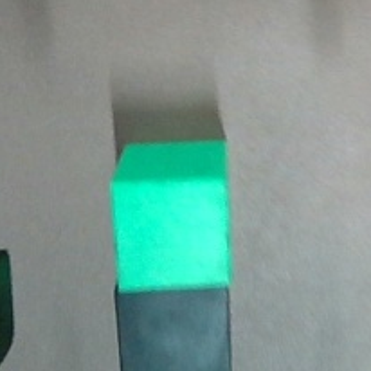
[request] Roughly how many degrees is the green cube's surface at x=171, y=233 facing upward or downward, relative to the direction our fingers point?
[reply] downward by 2 degrees
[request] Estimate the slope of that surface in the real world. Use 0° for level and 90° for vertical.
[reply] 5 degrees
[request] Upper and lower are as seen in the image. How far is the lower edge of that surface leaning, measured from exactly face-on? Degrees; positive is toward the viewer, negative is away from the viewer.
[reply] -23
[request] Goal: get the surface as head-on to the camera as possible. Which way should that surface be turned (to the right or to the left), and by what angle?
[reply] turn it to the right by 3 degrees
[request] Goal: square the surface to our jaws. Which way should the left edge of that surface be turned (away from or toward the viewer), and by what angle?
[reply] turn it away from the viewer by 4 degrees
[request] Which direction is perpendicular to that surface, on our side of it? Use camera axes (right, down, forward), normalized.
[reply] (-0.03, 0.33, -0.94)
